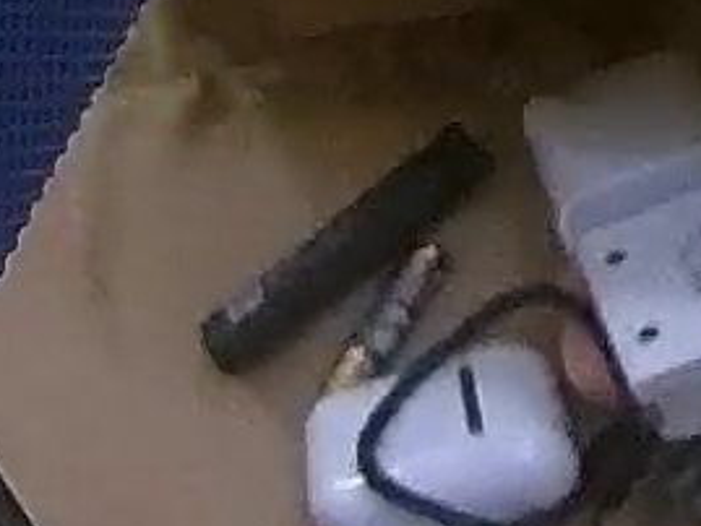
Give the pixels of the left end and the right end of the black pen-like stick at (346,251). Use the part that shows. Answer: (209,358) and (482,141)
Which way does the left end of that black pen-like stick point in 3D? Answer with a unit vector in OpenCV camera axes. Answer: x=-0.75, y=0.65, z=0.15
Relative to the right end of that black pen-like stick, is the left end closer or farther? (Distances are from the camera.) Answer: farther
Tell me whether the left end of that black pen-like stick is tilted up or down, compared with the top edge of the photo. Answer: down
